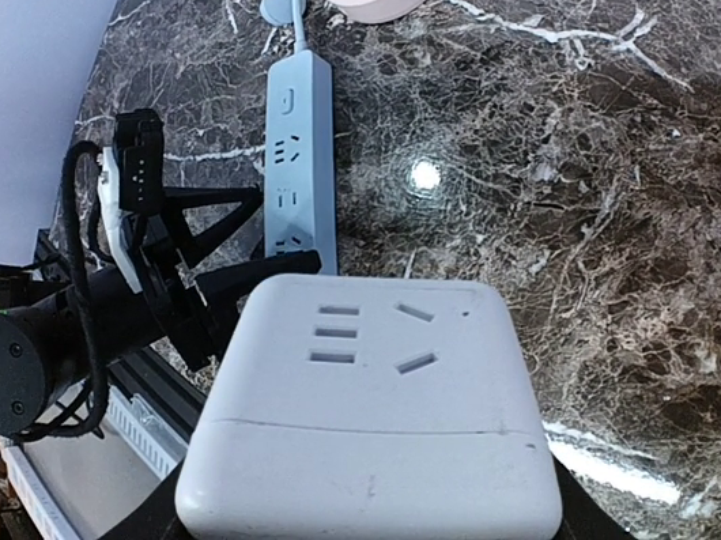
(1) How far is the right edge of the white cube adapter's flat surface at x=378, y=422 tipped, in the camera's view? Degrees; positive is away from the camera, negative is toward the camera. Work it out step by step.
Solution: Normal (right, down, forward): x=-0.01, y=-0.80, z=-0.59
Result: 1
